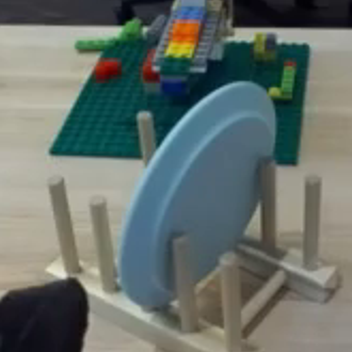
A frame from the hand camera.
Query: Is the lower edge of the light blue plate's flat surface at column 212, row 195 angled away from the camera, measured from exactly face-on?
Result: yep
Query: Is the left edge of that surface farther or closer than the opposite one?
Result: closer
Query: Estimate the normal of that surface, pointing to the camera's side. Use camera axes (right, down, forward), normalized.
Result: [0.76, 0.39, -0.52]
